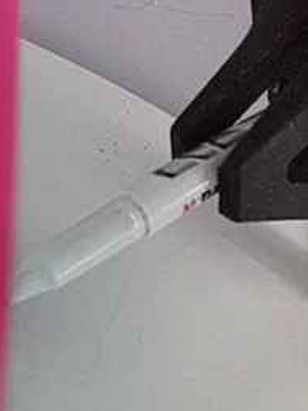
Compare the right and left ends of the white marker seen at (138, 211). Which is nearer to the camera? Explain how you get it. Ends: right (264, 123); left (12, 298)
Axis, left to right (right, down, forward): x=0.74, y=-0.52, z=0.43
Result: Left.
